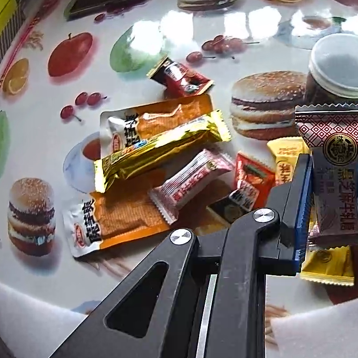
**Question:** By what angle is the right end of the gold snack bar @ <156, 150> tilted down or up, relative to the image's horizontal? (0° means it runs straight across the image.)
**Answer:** 24 degrees up

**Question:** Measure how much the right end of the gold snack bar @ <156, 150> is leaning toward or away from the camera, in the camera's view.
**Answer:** 11 degrees toward

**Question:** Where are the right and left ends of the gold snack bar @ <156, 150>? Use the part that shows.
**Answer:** <224, 120> and <91, 180>

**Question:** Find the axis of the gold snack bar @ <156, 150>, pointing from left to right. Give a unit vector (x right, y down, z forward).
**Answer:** (0.90, -0.41, -0.15)

